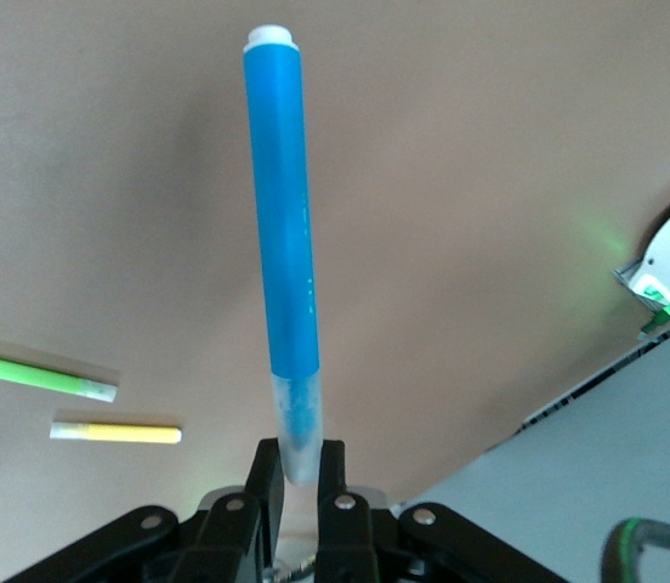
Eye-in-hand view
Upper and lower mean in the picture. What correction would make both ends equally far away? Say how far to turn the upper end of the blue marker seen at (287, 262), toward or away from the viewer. turn it away from the viewer by 17 degrees
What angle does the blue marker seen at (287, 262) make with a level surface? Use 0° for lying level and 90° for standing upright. 27 degrees
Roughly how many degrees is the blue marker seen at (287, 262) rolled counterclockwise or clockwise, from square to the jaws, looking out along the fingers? CCW by 3 degrees
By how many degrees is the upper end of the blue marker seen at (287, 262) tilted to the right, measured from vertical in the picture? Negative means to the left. -5
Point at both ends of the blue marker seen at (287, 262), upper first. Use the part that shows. (267, 26) and (307, 483)
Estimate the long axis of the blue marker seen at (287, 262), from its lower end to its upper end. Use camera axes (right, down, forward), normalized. (-0.05, -0.95, -0.30)
